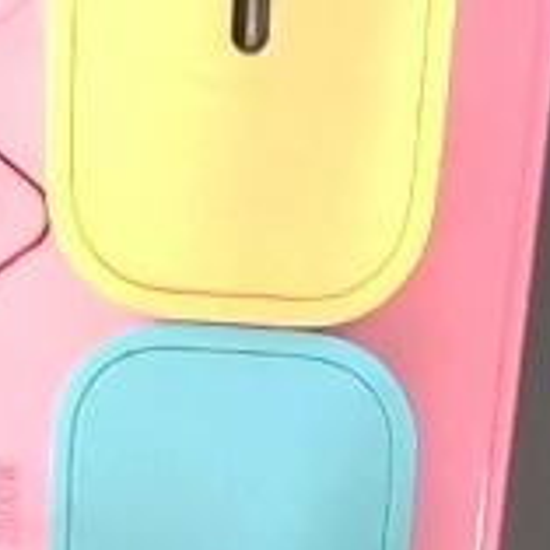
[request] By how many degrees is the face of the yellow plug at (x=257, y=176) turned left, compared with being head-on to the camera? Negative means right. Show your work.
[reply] Normal (right, down, forward): x=0.01, y=-0.09, z=-1.00
Result: 0
